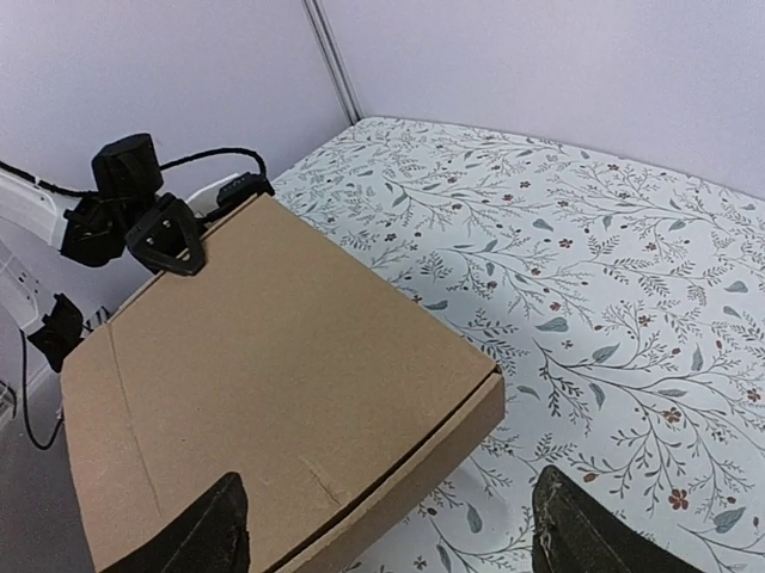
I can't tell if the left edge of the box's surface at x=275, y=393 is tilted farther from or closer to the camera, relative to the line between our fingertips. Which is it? farther
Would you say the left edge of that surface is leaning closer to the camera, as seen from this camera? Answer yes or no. no
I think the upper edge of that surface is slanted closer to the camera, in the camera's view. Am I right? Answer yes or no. no
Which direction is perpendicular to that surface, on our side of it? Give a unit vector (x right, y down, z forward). (-0.25, -0.63, -0.74)
